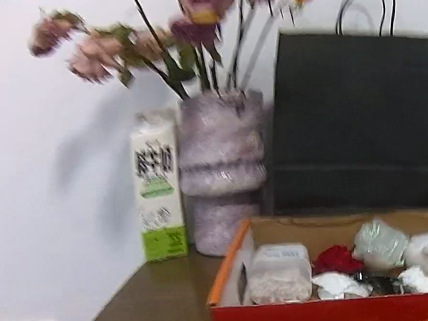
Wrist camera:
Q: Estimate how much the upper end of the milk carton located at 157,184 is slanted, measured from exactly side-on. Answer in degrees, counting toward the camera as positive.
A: 5
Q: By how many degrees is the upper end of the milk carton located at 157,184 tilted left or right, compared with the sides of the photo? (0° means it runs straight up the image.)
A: 5 degrees left.
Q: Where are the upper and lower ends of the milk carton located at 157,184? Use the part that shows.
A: 153,109 and 167,259
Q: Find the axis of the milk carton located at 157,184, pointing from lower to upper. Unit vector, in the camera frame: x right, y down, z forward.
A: x=-0.09, y=-1.00, z=-0.04
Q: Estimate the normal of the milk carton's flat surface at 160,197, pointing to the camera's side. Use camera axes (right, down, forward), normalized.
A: x=-0.03, y=0.05, z=-1.00
